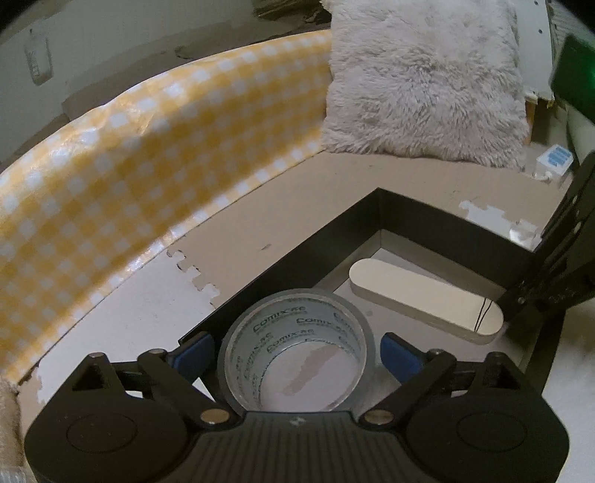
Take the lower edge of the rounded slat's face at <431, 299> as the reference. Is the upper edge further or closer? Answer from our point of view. Further
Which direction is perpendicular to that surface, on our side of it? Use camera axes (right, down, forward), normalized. (-0.23, -0.74, -0.63)
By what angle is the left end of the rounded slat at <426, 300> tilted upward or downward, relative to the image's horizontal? Upward by 21 degrees
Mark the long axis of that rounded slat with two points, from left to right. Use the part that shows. <349, 270> and <501, 330>
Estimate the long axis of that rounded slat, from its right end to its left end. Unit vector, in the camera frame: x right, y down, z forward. (-0.76, -0.26, 0.59)
